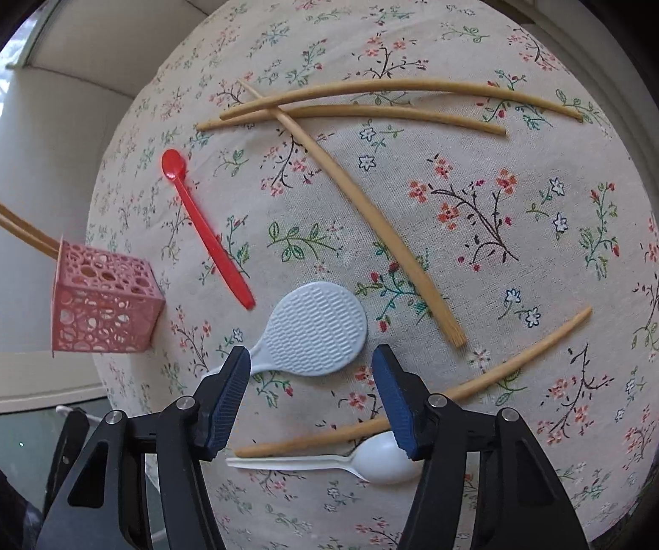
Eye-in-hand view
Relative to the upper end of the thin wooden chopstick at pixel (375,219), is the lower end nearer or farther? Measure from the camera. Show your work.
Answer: Ends: lower (462,345); upper (272,107)
Axis, upper to lower (right, down, forward): (0.54, 0.81, -0.24)
Result: nearer
